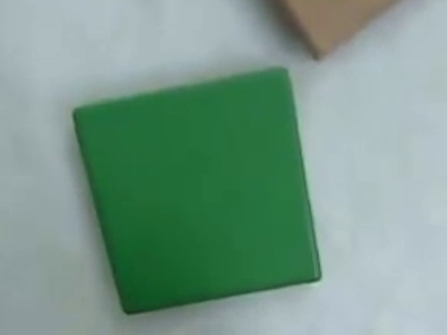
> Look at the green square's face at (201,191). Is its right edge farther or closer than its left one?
closer
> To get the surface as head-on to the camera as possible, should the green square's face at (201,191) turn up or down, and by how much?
turn it 6° up
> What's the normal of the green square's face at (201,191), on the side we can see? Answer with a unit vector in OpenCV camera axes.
[-0.11, 0.06, -0.99]
